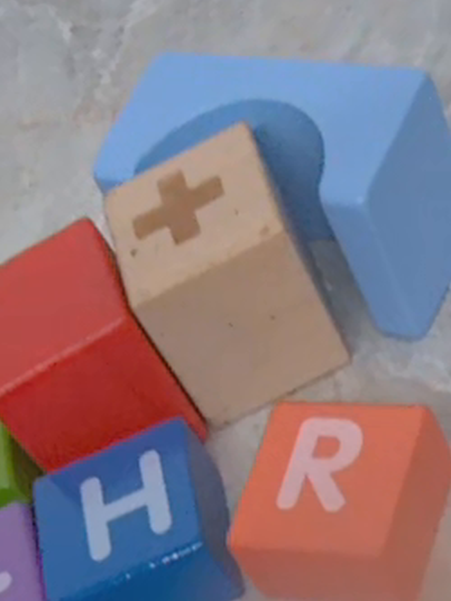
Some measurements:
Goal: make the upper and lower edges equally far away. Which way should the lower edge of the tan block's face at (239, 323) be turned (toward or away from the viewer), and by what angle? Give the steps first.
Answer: Normal (right, down, forward): [0.16, 0.55, -0.82]
Result: turn it 35 deg toward the viewer
